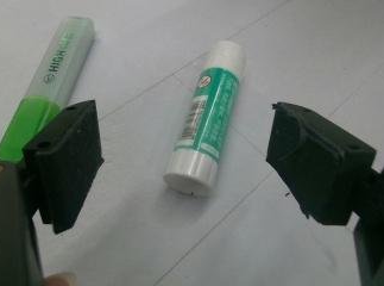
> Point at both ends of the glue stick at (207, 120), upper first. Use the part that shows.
(233, 42) and (183, 192)
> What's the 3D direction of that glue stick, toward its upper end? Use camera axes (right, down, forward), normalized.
(0.29, -0.83, 0.47)
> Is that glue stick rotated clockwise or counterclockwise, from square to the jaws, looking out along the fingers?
clockwise
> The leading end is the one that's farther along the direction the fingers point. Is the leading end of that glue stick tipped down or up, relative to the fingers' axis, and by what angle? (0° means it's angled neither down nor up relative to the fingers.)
up by 44°
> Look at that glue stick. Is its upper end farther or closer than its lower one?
farther
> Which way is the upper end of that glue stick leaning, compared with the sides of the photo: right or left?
right
